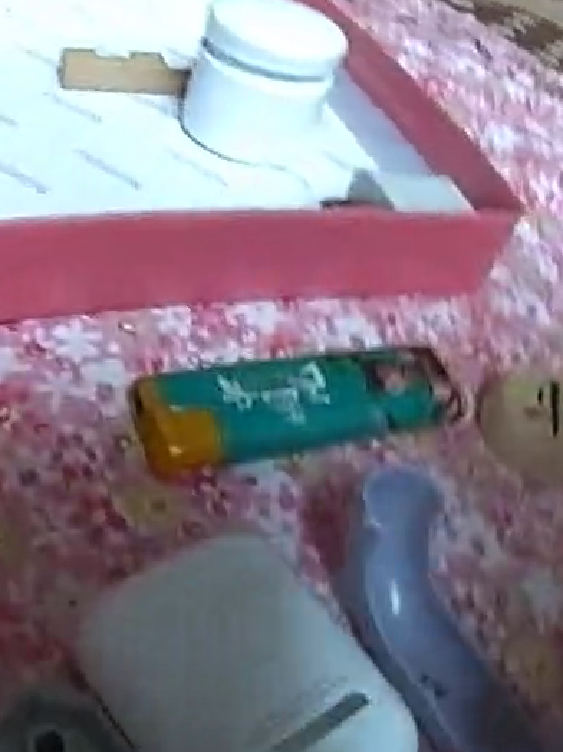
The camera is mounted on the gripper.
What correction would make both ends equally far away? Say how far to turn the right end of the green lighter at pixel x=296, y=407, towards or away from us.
turn it 33° towards us

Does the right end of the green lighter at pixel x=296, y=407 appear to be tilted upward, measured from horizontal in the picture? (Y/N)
Y

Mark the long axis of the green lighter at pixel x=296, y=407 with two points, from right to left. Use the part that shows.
x=459, y=382 and x=133, y=435

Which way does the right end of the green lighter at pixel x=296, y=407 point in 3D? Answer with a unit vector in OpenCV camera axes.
[0.84, -0.13, 0.52]

